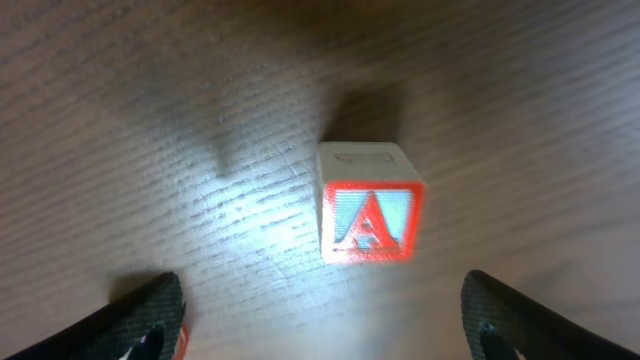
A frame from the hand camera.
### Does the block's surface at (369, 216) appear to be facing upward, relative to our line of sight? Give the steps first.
Normal (right, down, forward): [0.08, 0.42, -0.91]
Result: no

